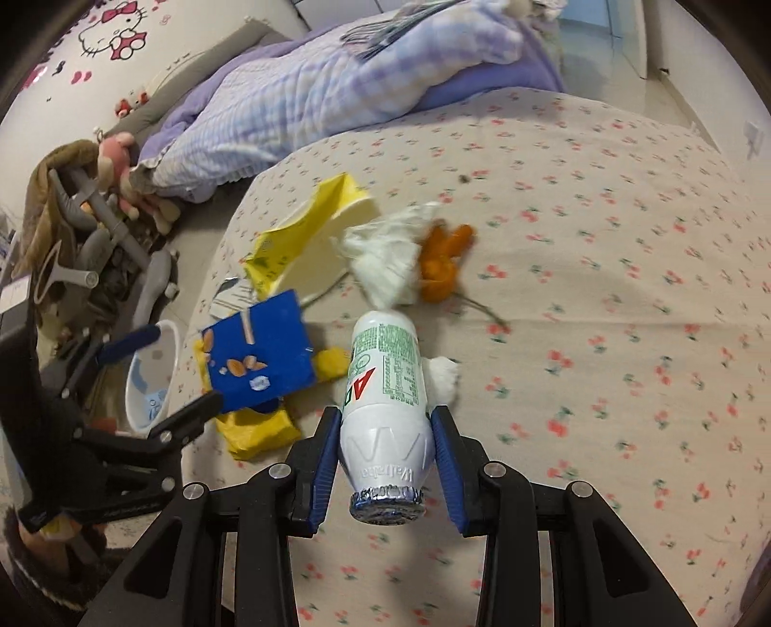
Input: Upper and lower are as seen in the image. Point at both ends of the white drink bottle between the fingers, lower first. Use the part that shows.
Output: (386, 525) and (390, 310)
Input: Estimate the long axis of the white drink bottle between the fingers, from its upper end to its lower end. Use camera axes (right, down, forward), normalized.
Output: x=-0.02, y=0.56, z=-0.83
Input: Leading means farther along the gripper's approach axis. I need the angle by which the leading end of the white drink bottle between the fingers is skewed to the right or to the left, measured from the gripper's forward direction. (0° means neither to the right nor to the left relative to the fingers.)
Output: 1 degree right
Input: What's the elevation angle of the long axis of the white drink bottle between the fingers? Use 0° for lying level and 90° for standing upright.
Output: 27 degrees
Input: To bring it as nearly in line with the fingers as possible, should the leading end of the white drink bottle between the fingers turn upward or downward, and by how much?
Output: turn it 24 degrees down
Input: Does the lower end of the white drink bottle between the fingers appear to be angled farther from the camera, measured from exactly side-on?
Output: no
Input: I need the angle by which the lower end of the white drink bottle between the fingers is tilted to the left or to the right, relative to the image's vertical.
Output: 1 degree left
